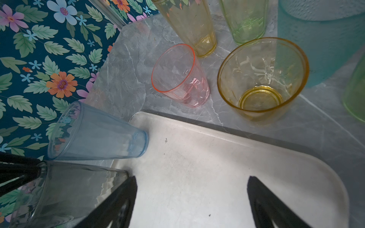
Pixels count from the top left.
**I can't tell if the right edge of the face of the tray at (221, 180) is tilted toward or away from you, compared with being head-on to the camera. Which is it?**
Toward me.

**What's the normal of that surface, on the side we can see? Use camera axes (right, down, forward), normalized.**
[-0.53, -0.33, -0.78]

